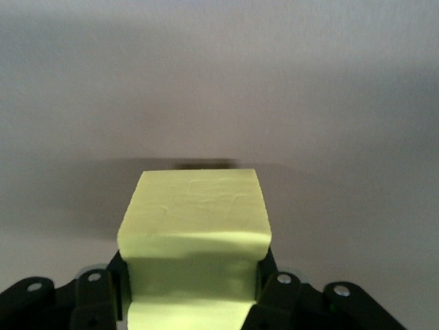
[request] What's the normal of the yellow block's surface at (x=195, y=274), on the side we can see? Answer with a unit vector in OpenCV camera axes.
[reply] (0.04, 0.39, -0.92)
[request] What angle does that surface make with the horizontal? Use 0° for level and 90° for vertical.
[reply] 4 degrees
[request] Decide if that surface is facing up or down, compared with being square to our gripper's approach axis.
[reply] down
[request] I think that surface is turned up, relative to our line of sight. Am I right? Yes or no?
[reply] no
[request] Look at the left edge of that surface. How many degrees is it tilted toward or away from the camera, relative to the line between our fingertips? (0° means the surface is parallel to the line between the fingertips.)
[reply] toward by 1 degree
